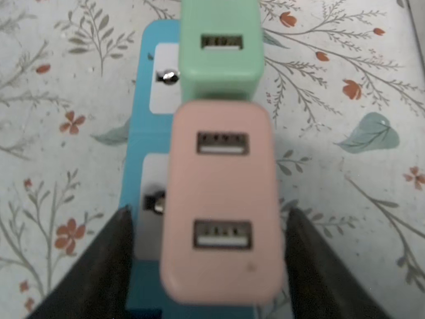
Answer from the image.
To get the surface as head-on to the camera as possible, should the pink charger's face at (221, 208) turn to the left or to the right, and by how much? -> turn it to the left by 1 deg
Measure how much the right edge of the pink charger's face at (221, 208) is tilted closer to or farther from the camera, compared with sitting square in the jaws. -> closer to the camera by 1 deg
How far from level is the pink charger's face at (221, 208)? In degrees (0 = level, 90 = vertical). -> 2 deg
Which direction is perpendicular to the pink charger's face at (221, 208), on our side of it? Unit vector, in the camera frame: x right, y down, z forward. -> (-0.01, -0.19, -0.98)
